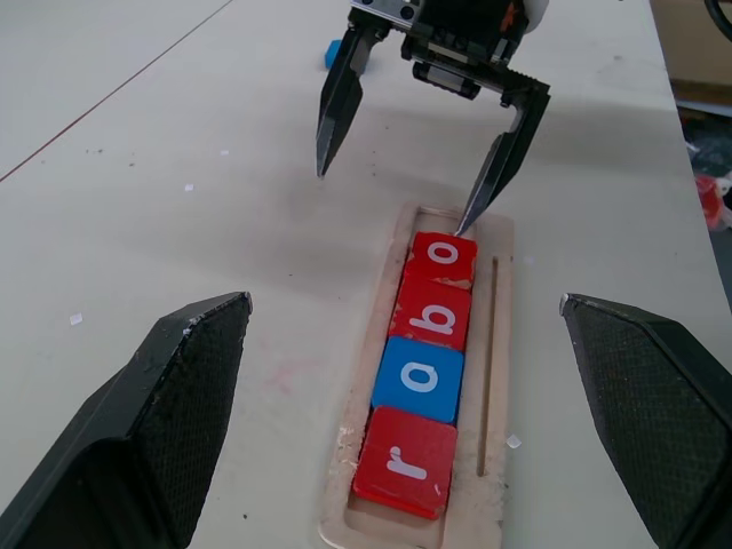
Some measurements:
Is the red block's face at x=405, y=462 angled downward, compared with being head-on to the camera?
No
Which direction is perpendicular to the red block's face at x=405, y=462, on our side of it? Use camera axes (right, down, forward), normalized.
[0.03, -0.58, -0.82]
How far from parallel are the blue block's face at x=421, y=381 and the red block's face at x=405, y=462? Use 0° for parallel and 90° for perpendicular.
3 degrees
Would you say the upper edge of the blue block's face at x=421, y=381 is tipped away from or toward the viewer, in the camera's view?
Away from the viewer
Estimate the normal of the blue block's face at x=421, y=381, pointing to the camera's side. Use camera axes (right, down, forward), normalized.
[0.02, -0.62, -0.79]
